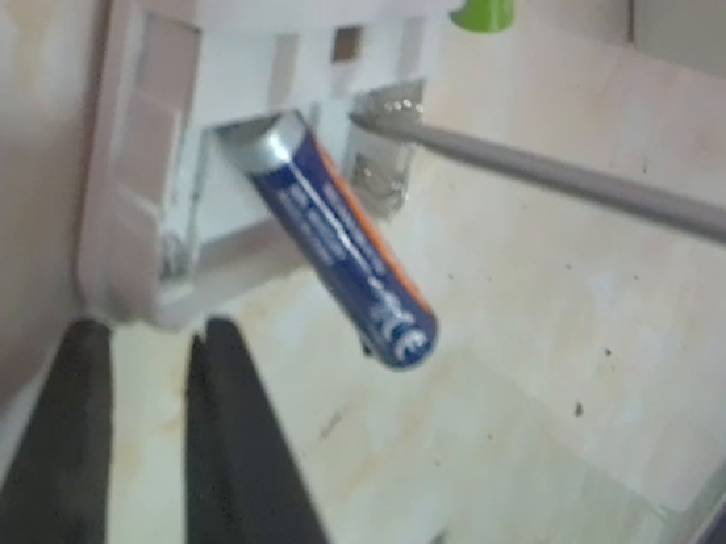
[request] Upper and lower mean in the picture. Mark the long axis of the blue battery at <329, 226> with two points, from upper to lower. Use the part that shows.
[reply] <247, 107> and <421, 360>
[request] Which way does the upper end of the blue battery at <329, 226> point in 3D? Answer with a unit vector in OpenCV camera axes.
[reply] x=-0.43, y=-0.57, z=-0.70
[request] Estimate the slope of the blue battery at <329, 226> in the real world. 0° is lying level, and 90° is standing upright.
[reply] 15°.
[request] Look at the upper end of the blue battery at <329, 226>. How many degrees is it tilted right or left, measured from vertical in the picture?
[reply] Left by 34°.
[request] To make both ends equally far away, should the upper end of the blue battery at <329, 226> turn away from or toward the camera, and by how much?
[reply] Turn it away from the camera by 42°.
